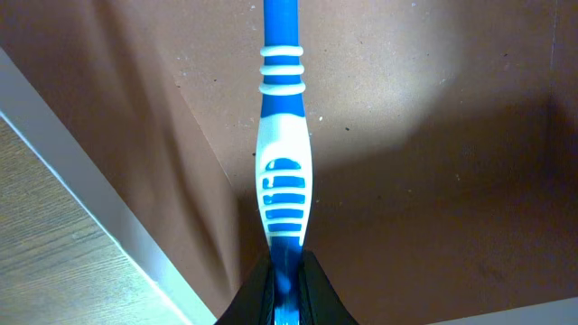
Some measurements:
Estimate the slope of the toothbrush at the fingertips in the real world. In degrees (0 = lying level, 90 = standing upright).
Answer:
19°.
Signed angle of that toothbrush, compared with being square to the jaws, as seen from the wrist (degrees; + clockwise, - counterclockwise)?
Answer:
-2
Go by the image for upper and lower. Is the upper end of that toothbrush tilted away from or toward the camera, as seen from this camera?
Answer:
Toward.
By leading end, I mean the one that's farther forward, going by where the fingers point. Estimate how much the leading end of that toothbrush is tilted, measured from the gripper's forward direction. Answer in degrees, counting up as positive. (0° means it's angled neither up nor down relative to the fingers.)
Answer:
75
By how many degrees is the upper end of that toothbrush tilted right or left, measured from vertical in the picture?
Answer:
Left by 1°.
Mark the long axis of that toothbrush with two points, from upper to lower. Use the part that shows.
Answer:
279,0 and 287,324
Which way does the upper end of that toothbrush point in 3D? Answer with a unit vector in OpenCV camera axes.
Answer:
x=-0.02, y=-0.98, z=-0.19
